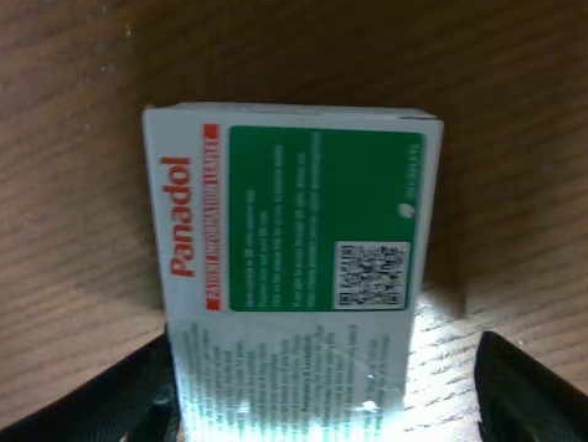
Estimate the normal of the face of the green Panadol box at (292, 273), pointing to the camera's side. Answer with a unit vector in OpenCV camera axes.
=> (-0.05, 0.32, -0.95)
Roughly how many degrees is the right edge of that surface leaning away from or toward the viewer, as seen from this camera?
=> Toward the viewer by 4 degrees
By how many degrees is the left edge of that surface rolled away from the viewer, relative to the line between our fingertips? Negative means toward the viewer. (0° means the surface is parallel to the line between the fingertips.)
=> -2
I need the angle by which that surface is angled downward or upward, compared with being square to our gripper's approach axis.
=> Upward by 6 degrees
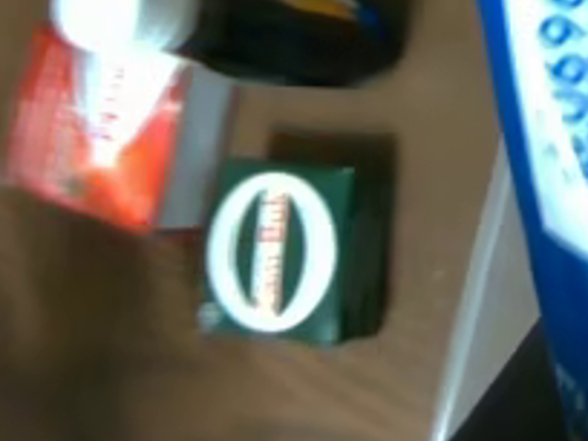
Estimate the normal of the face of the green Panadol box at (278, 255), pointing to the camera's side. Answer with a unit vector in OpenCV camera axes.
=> (-0.67, 0.02, -0.74)
